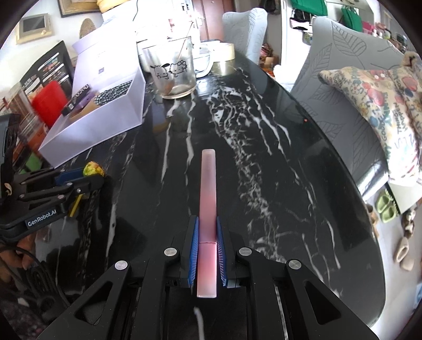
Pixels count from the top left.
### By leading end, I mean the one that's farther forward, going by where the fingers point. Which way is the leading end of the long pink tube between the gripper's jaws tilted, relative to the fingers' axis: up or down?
Up.

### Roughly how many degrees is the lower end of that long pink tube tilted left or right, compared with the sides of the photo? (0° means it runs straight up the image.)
Left by 1°.

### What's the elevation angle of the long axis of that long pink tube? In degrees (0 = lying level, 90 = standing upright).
3°.

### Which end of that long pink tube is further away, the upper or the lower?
Upper.

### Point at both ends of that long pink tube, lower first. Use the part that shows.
206,297 and 208,149

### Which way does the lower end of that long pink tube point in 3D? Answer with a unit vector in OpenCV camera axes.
(0.00, 0.76, -0.64)

